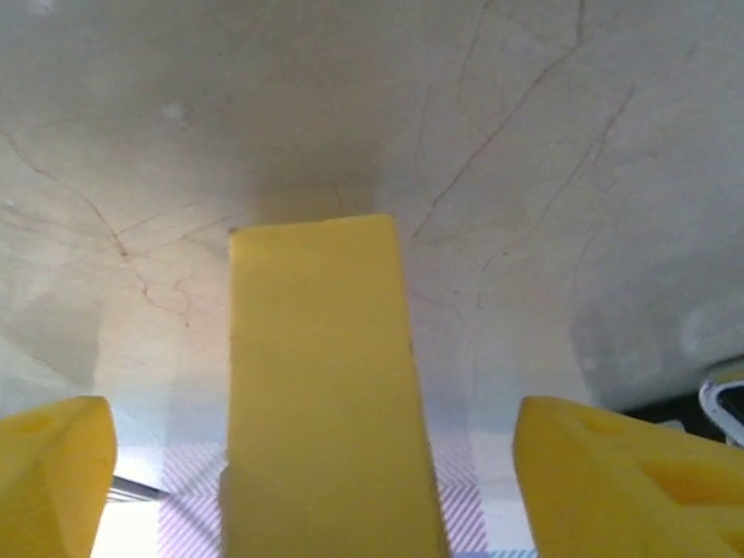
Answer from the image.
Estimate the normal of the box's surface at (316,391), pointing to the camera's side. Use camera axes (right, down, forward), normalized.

(-0.06, -0.37, -0.93)

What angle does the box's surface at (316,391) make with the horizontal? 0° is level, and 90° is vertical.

88°.

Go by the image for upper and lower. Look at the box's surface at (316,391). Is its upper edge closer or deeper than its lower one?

Deeper.

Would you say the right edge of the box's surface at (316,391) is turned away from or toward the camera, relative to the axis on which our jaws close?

Toward.

